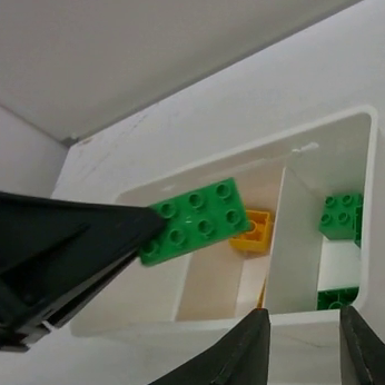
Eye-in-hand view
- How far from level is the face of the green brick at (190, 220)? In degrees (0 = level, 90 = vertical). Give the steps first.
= Normal (right, down, forward): (-0.18, -0.36, -0.91)
Up: (-0.71, -0.48, -0.52)
Result: 39 degrees
